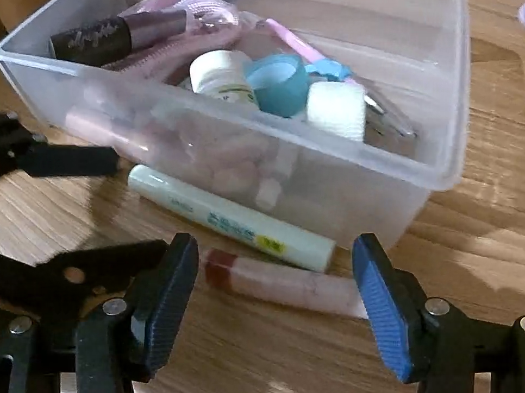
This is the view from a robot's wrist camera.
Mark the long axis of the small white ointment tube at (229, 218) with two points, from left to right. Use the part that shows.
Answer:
(130, 173) and (330, 259)
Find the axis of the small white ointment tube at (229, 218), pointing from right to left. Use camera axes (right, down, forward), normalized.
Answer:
[-0.88, -0.33, 0.33]
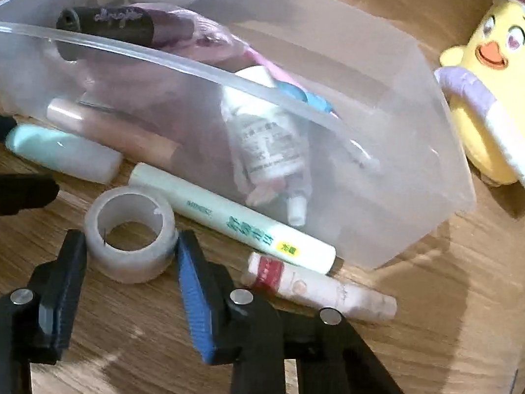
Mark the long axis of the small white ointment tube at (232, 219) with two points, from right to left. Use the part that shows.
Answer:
(331, 267) and (132, 170)
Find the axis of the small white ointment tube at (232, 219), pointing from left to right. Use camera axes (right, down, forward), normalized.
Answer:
[0.91, 0.42, 0.04]
